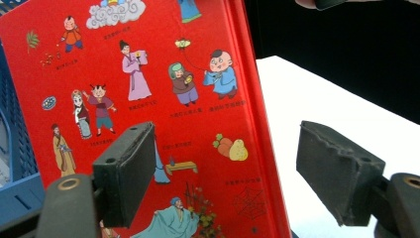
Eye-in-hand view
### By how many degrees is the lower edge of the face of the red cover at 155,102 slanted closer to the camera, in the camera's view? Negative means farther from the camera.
-6

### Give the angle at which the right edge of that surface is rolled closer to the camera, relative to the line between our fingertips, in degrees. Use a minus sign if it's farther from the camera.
18

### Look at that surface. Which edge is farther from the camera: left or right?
the left edge

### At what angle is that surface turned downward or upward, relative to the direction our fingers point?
8 degrees upward

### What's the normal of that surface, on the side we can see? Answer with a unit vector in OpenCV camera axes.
[-0.30, 0.15, -0.94]

